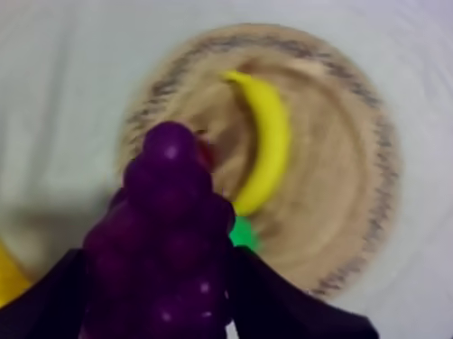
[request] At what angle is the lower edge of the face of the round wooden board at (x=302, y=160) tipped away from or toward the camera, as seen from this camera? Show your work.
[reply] Normal (right, down, forward): [0.07, -0.08, -0.99]
Result: toward the camera by 6 deg
